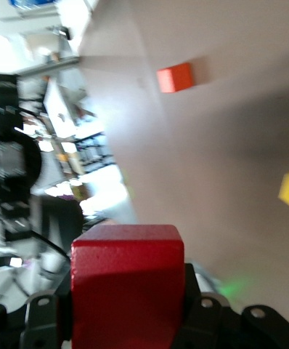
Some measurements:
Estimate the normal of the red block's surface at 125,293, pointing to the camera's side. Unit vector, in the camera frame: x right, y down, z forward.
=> (-0.05, -0.03, -1.00)
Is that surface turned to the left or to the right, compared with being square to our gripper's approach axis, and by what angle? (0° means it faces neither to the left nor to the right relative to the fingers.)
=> left by 2 degrees
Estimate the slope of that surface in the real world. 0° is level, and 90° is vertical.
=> 71 degrees
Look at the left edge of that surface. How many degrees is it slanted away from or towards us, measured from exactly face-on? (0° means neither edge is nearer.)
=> away by 7 degrees
